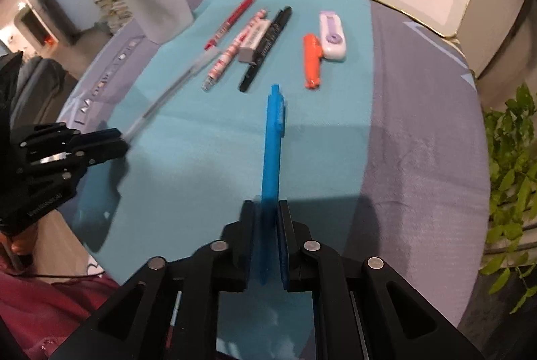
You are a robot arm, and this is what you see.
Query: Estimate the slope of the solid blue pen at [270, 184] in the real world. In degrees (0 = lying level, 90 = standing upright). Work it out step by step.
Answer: Ends: upper [278, 84]; lower [262, 283]
Axis, lower to upper (right, down, forward): [0.08, -0.98, 0.16]
Up: [-0.11, -0.24, -0.97]
Result: 4°.
